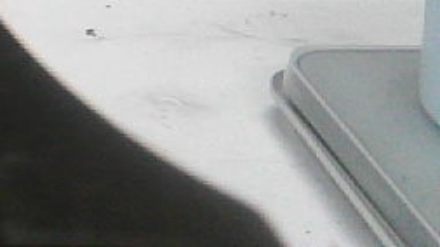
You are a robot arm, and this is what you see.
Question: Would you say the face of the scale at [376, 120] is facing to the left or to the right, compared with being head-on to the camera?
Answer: right

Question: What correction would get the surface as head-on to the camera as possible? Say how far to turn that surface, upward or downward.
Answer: turn it 56° down

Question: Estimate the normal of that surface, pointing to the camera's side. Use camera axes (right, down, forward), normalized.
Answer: (0.16, -0.80, -0.58)

